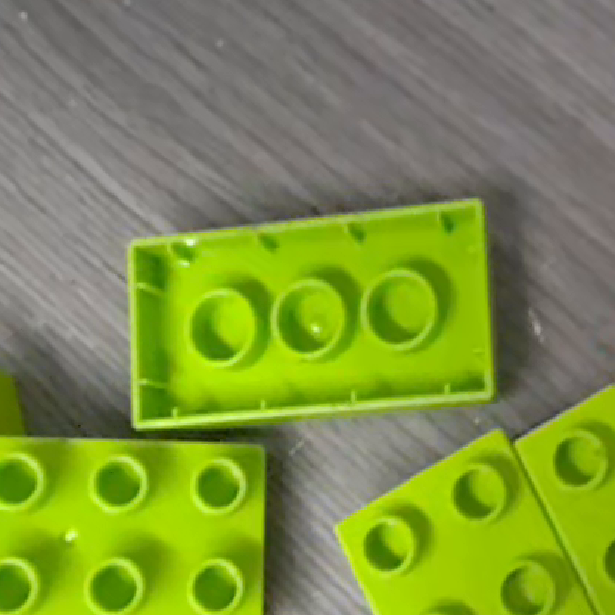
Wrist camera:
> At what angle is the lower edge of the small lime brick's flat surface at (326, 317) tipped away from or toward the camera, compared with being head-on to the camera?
Toward the camera by 9 degrees
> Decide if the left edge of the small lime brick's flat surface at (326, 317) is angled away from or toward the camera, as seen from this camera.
Away from the camera
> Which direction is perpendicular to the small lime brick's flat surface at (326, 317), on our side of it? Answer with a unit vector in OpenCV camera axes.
x=-0.32, y=-0.16, z=-0.93
